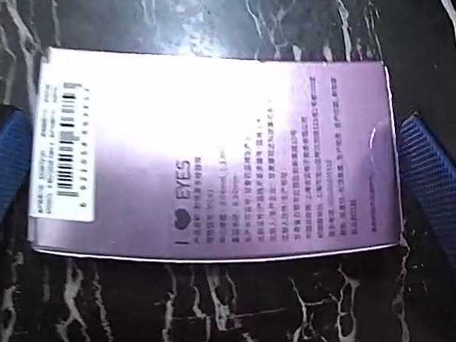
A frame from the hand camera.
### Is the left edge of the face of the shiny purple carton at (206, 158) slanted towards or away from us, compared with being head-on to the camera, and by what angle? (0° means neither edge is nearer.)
Towards by 5°

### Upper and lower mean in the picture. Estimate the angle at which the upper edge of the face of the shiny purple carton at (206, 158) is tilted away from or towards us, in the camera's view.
Away by 7°

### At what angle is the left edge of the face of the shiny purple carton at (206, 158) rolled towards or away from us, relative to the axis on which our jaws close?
Towards by 5°

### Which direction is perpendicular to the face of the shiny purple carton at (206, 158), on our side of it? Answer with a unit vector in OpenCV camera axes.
[0.13, -0.10, -0.99]

